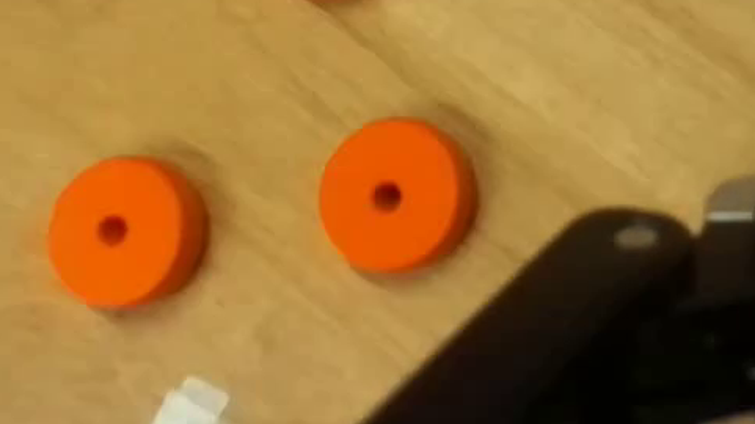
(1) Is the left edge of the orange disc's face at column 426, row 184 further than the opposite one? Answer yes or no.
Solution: yes
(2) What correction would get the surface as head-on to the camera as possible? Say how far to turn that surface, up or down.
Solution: turn it down by 1°
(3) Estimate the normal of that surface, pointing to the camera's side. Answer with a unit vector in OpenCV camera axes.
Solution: x=-0.42, y=0.00, z=-0.91
